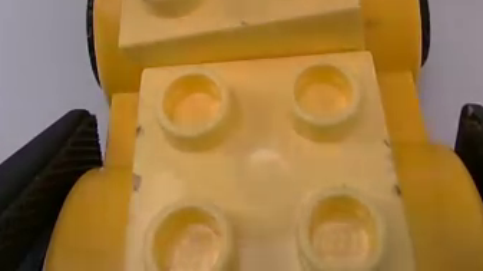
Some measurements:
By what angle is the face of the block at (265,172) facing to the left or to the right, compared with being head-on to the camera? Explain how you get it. Normal (right, down, forward): [-0.15, -0.35, -0.93]
Result: to the left by 7°
